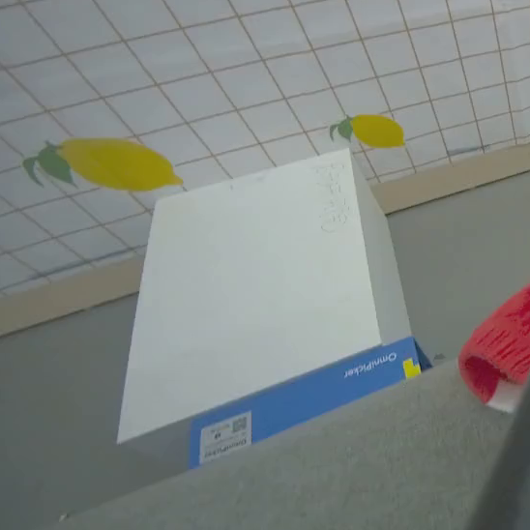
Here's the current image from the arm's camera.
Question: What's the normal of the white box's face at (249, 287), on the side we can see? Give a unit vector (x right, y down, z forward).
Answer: [-0.47, -0.55, -0.69]

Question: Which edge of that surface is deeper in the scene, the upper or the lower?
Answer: upper

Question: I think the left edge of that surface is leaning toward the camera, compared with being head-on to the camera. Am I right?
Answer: no

